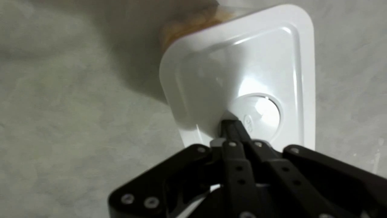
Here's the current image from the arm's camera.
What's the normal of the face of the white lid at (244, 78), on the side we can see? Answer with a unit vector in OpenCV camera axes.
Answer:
[0.10, 0.45, -0.89]
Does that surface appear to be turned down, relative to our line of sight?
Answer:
Yes.
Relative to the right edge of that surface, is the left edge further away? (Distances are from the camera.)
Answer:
No.
